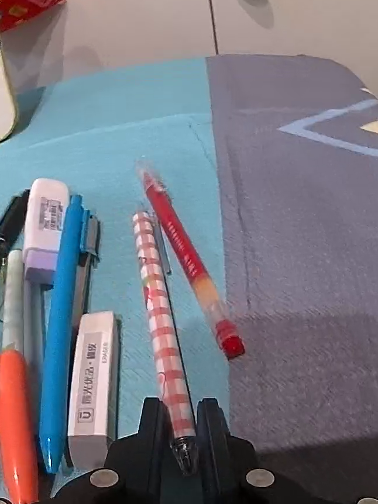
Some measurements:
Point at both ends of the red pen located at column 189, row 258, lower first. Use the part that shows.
column 236, row 357 and column 139, row 161
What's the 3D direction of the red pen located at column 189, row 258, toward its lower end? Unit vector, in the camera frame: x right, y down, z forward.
[0.34, 0.67, -0.66]
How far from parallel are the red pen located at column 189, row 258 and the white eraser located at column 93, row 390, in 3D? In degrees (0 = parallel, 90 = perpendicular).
18°
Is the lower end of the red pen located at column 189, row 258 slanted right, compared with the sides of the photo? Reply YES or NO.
YES
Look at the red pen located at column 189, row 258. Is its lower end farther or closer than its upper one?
Closer
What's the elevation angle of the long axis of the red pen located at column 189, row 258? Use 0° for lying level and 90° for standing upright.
1°
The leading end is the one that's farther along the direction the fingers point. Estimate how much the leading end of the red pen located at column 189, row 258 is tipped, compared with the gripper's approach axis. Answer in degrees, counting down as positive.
-40
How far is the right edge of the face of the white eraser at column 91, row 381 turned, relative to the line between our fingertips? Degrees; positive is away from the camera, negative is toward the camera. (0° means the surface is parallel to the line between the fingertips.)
-8
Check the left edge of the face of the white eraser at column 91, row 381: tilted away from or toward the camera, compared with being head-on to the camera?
Away
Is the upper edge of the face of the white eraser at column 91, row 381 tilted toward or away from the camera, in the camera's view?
Away
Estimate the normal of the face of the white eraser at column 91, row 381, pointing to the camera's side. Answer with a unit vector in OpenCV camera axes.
[-0.11, -0.71, -0.69]
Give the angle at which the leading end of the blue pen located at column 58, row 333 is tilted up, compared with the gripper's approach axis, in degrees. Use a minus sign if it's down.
43
